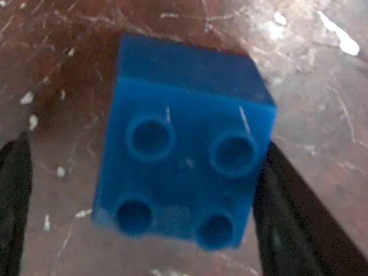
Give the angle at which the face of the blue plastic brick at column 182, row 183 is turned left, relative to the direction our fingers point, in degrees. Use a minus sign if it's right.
2
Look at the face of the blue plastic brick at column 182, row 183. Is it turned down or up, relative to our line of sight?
down
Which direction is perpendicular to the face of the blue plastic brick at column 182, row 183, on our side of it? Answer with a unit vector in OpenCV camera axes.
[0.07, 0.51, -0.86]
